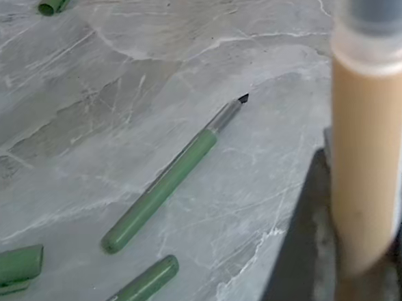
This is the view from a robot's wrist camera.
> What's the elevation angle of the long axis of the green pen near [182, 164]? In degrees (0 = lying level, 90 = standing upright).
0 degrees
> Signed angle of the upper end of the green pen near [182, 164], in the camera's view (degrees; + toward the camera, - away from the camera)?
-27
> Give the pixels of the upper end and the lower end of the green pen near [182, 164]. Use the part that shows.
[245, 92] and [106, 252]
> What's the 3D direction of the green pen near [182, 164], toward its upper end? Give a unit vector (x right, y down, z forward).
x=0.60, y=-0.64, z=0.48
